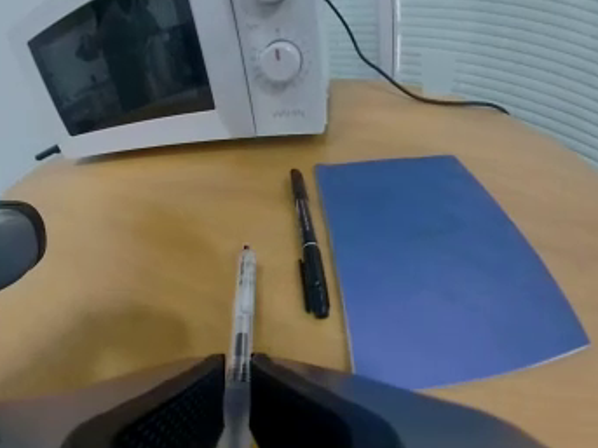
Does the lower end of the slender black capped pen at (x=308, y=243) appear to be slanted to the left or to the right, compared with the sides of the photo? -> To the right.
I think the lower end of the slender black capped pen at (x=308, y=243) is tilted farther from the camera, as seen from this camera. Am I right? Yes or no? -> No.
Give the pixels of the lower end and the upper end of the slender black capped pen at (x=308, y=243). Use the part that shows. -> (x=319, y=318) and (x=295, y=169)
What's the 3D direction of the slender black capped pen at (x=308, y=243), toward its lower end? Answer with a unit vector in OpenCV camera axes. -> (0.09, 0.67, -0.74)
